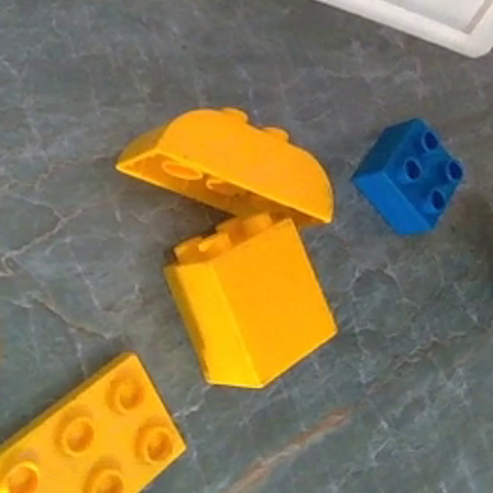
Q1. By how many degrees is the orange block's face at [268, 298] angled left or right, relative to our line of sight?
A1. 31 degrees right

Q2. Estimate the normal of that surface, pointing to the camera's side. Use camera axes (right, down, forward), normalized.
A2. x=0.50, y=-0.08, z=-0.86

